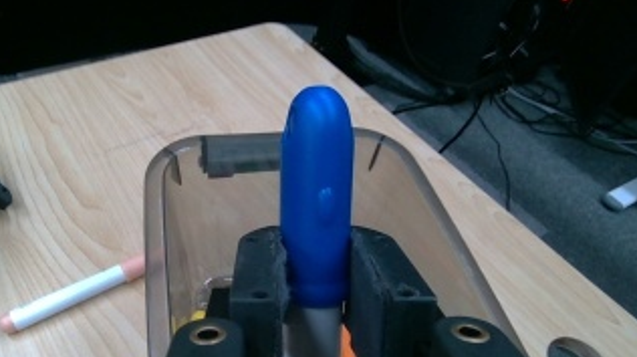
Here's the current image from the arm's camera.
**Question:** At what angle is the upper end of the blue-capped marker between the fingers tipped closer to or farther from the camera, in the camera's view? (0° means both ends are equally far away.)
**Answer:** 4° closer

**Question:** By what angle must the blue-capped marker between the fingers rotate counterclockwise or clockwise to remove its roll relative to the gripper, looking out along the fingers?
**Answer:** 0°

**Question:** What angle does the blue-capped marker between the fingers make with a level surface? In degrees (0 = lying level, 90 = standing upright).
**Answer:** 45°

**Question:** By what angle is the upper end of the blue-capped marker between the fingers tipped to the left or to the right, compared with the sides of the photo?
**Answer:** 1° right

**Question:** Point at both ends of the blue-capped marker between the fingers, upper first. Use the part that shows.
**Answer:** x=318, y=87 and x=315, y=305

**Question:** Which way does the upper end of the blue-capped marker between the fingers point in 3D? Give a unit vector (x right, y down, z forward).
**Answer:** (0.01, -1.00, -0.02)

